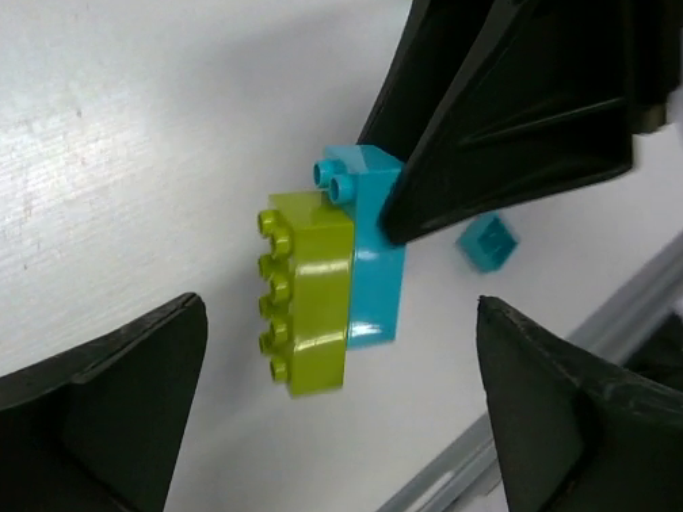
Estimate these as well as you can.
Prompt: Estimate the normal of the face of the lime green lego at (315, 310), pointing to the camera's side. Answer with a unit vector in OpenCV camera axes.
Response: (0.32, 0.38, -0.87)

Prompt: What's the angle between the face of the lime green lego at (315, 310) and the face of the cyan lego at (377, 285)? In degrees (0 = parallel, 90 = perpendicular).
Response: 1°

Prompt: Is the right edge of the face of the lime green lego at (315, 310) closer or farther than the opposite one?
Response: farther

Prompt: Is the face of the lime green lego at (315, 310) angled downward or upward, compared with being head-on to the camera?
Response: down

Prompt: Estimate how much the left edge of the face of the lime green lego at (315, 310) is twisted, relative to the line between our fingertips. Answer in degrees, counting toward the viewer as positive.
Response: 21

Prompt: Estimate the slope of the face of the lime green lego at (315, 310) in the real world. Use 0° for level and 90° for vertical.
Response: 27°

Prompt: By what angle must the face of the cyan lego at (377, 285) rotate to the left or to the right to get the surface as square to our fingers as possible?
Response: turn it 24° left

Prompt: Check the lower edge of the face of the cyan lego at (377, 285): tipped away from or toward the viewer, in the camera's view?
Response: away

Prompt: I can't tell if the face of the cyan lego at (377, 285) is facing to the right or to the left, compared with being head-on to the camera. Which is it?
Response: right

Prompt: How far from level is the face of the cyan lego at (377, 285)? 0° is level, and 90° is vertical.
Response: 26°

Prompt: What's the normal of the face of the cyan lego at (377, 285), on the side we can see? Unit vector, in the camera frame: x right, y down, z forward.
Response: (0.33, 0.37, -0.87)

